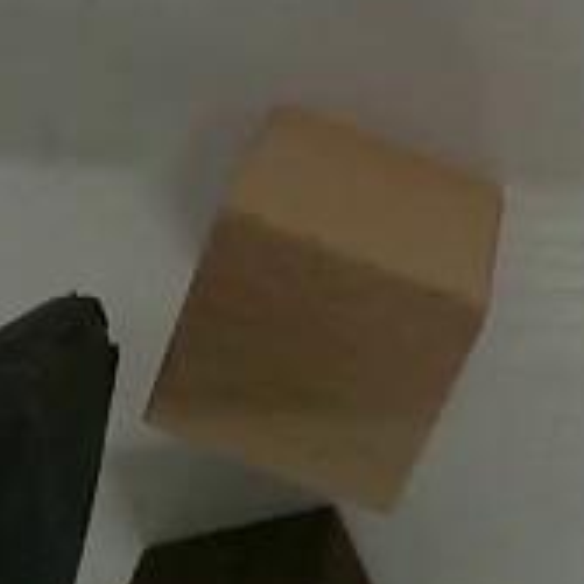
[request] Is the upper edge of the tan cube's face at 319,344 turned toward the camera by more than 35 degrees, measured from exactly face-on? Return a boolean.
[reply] false
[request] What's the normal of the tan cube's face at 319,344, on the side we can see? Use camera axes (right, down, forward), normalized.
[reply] (-0.17, 0.37, -0.91)
